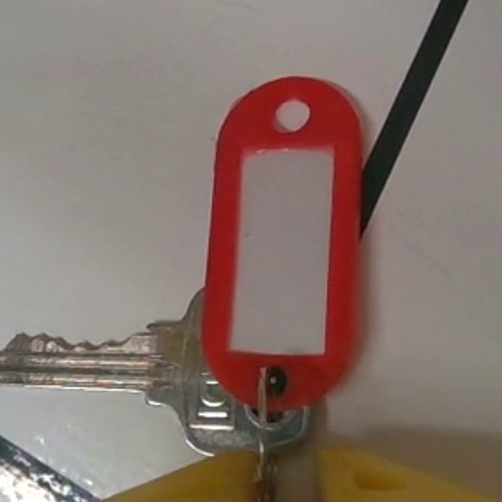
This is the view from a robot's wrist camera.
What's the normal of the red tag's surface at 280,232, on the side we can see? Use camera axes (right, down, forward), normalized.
x=-0.28, y=-0.24, z=-0.93
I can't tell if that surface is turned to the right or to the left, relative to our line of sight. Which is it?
Left.
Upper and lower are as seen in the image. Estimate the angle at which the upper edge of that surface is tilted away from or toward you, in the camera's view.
Away by 16 degrees.
